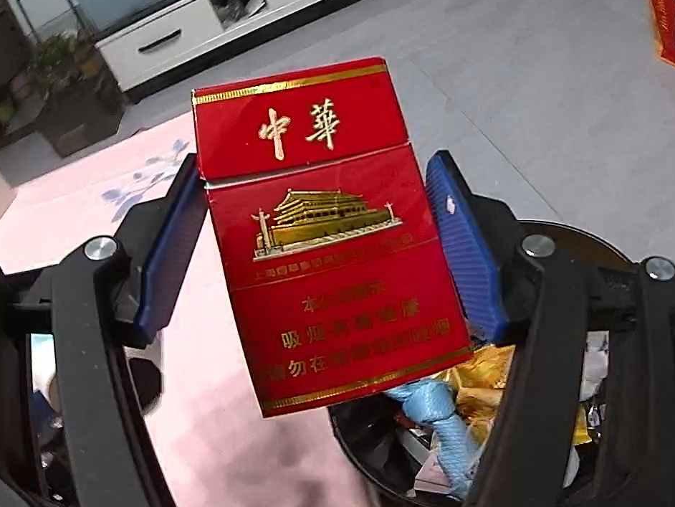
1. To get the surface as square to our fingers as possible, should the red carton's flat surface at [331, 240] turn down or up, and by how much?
Turn it 44° down.
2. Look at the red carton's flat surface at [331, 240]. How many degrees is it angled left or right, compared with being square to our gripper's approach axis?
7° right.
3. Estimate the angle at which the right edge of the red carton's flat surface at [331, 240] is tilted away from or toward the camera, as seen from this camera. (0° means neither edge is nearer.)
6° away from the camera.
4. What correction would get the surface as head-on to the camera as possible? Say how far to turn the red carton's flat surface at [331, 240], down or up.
Turn it 5° down.
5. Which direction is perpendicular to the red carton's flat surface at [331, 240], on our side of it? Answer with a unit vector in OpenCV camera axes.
[0.12, -0.05, -0.99]
